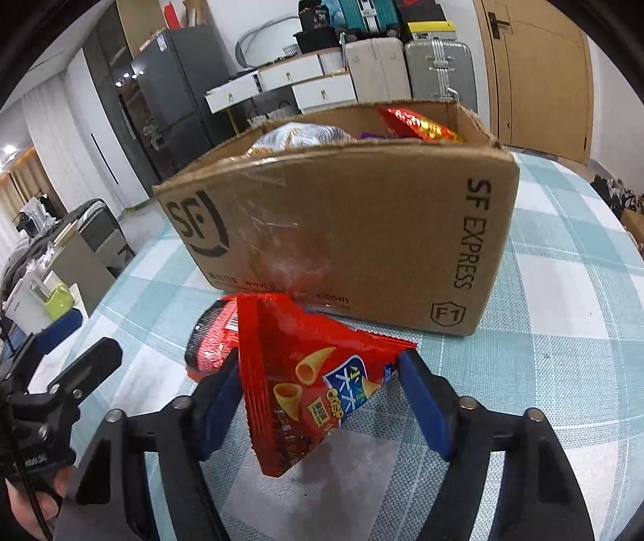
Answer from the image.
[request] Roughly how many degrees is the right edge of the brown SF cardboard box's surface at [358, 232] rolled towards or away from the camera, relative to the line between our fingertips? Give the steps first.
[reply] Normal (right, down, forward): (-0.37, 0.70, -0.61)
Line between the fingertips: (1.00, 0.00, 0.00)
Result: 22° towards
